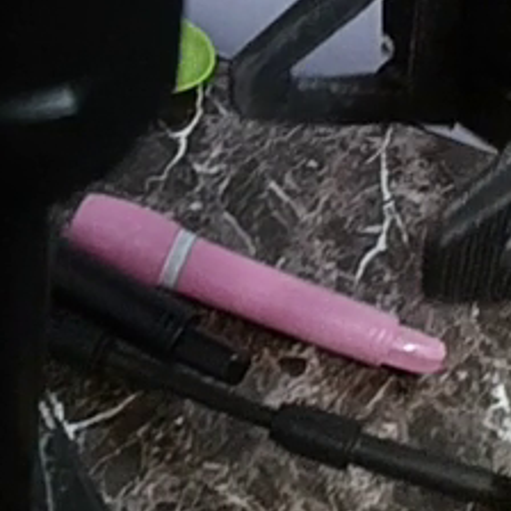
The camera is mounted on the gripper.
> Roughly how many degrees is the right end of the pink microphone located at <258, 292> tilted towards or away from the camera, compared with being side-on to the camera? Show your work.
Ends: right <443, 365>; left <74, 214>
Axis, left to right (right, down, forward): (0.92, 0.38, 0.04)
Result: Away by 4°.
